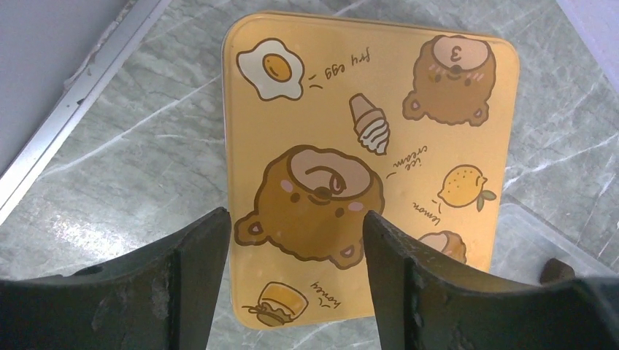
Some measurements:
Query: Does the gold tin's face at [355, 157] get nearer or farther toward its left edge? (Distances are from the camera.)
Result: nearer
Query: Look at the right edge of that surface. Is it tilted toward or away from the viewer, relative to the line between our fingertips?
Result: away from the viewer
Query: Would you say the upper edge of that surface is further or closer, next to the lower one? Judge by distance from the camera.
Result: closer
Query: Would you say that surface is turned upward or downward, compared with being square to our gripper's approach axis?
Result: upward
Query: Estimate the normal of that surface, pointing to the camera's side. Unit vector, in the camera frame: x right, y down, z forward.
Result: [0.25, 0.21, -0.94]
